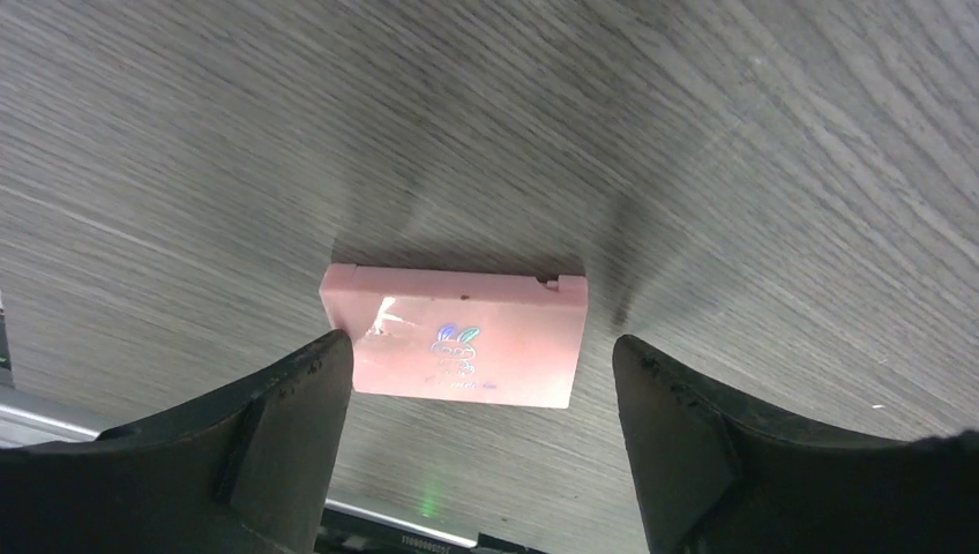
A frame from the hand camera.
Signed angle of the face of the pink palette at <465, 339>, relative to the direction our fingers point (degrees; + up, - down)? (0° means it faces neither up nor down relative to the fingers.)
6
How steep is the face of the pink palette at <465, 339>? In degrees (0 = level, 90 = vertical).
2°.
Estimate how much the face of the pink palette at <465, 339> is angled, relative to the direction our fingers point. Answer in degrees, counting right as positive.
-4
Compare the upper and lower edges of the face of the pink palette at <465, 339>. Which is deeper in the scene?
The lower edge.
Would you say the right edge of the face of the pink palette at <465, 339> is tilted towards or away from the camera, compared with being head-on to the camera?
Towards the camera.
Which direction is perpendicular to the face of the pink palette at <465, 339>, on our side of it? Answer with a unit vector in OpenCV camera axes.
[-0.07, 0.69, -0.72]
